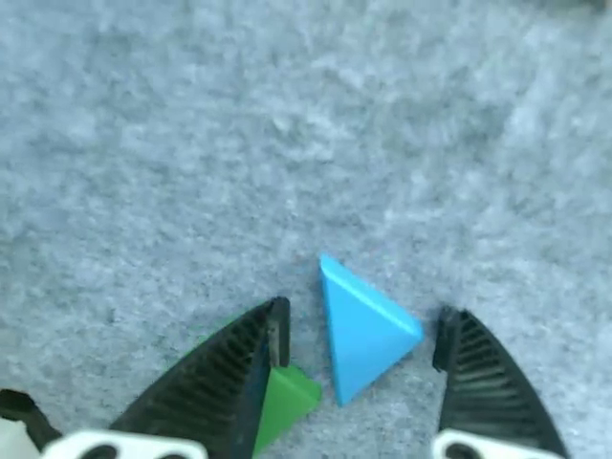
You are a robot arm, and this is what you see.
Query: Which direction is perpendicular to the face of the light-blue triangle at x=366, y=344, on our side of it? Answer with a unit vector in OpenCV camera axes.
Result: (-0.13, 0.34, -0.93)
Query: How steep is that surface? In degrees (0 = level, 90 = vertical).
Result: 4°
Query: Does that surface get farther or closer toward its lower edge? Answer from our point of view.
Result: Farther
